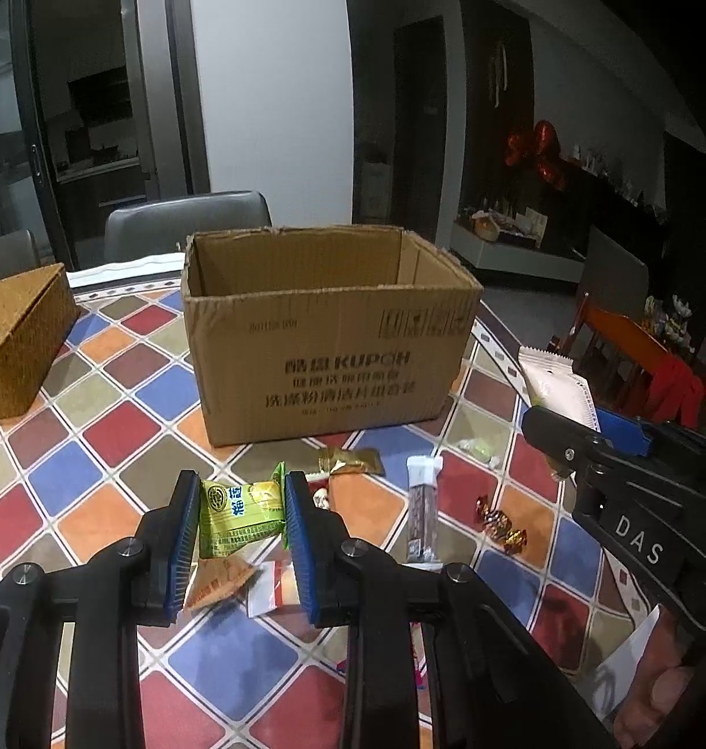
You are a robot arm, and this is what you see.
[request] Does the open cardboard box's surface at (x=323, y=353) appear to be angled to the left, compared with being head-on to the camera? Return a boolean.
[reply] false
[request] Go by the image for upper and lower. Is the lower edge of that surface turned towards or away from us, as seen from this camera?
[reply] away from us
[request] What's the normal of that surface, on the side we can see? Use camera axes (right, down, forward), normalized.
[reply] x=0.29, y=0.66, z=-0.70
